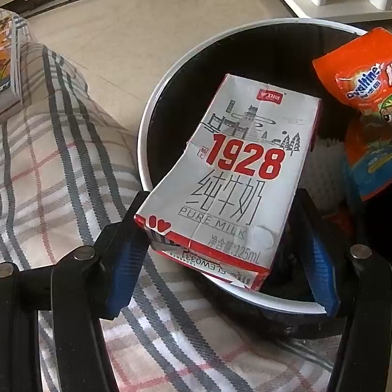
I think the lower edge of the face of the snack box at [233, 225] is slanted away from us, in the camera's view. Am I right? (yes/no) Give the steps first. Normal (right, down, forward): [-0.09, -0.52, -0.85]
Result: no
